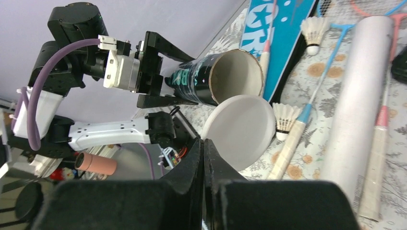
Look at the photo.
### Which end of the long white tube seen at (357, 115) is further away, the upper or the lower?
Upper.

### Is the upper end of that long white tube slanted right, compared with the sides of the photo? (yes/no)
Yes.

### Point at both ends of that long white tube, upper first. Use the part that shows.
(377, 15) and (339, 205)

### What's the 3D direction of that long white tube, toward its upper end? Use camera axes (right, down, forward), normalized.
x=0.33, y=-0.92, z=0.21

